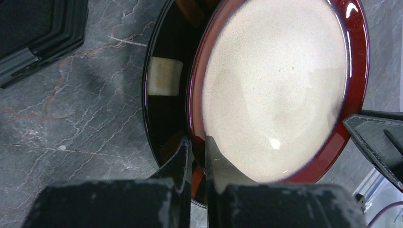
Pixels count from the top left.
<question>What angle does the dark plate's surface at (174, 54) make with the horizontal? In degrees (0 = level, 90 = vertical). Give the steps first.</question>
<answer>Normal (right, down, forward): (0.43, 0.28, -0.86)
Up: (0.48, 0.22, -0.85)
Result: 5°</answer>
